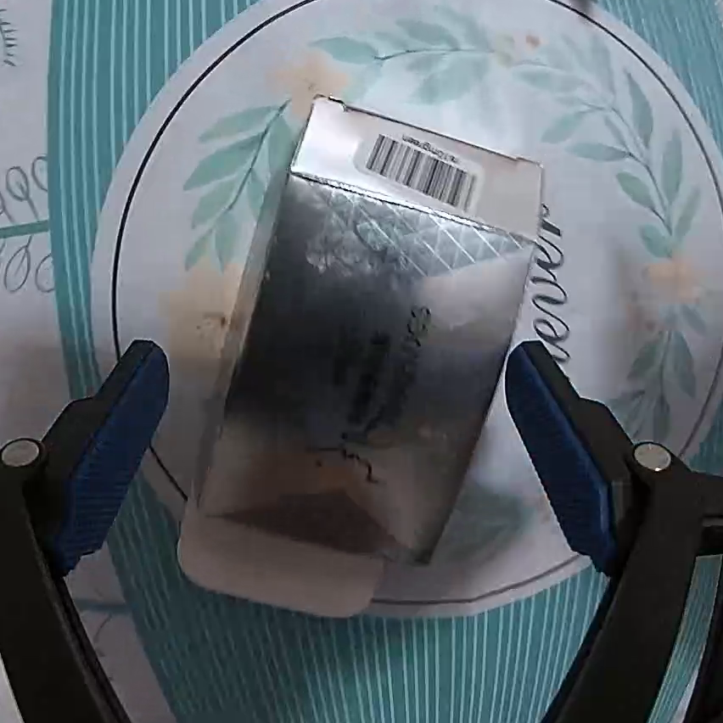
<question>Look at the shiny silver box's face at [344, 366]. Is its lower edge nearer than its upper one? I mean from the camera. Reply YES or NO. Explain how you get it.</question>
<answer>Normal (right, down, forward): (0.09, 0.23, -0.97)
Result: NO</answer>
